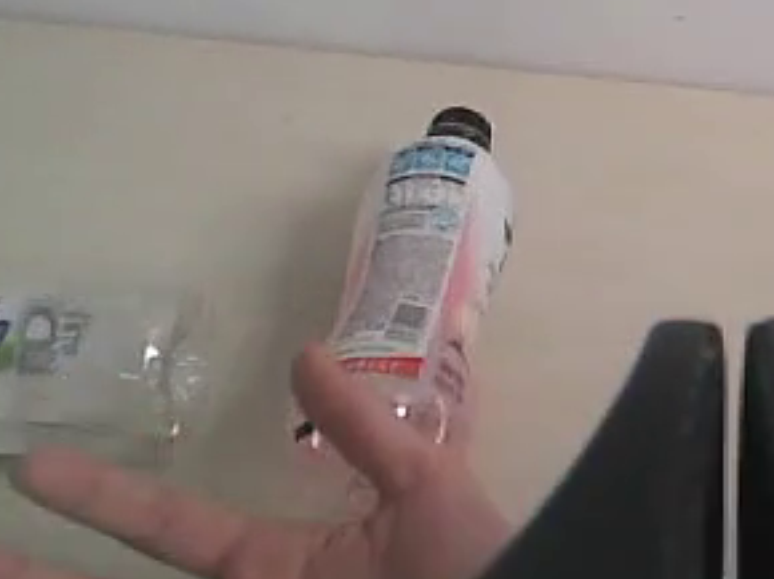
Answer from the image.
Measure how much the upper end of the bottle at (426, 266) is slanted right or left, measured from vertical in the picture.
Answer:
right by 13 deg
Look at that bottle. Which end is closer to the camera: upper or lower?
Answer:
lower
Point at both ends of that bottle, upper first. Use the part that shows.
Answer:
(462, 107) and (389, 434)
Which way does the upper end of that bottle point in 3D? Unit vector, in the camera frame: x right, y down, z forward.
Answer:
(0.16, -0.70, 0.70)
